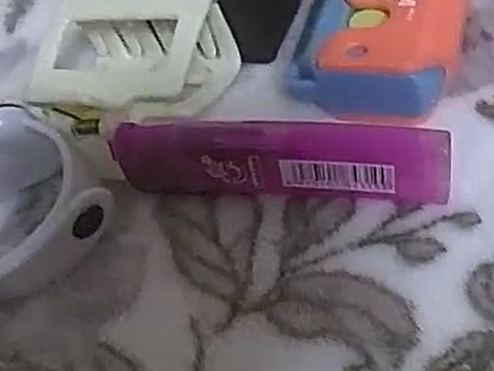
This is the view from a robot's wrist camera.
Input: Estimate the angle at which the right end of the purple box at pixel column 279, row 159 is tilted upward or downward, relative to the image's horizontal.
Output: down by 1°
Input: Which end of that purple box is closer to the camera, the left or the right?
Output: right
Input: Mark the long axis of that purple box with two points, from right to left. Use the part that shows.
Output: column 451, row 168 and column 106, row 161
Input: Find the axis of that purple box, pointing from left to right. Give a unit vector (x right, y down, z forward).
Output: [0.94, 0.02, -0.34]
